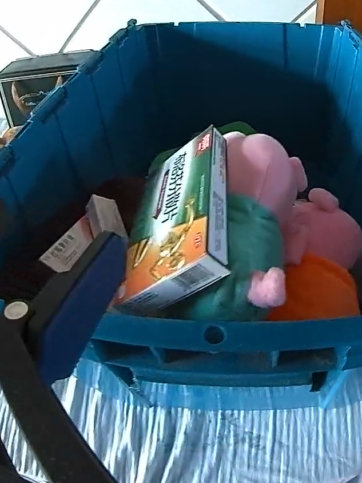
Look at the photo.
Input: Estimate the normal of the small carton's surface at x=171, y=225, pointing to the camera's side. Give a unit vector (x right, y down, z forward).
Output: (-0.71, -0.53, -0.46)
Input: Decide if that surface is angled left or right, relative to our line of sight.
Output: Left
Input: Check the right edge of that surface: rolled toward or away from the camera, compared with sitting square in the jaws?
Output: Toward the camera
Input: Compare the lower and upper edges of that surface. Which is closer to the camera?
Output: The lower edge
